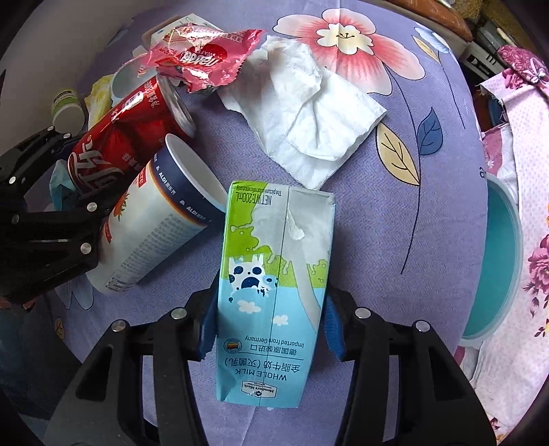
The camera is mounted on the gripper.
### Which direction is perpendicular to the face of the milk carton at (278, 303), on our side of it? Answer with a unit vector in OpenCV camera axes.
[0.02, -0.09, -1.00]

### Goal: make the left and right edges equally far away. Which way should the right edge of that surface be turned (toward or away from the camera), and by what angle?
turn it toward the camera by 2 deg

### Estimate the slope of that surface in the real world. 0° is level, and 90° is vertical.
6 deg

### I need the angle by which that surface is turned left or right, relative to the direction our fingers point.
0 deg

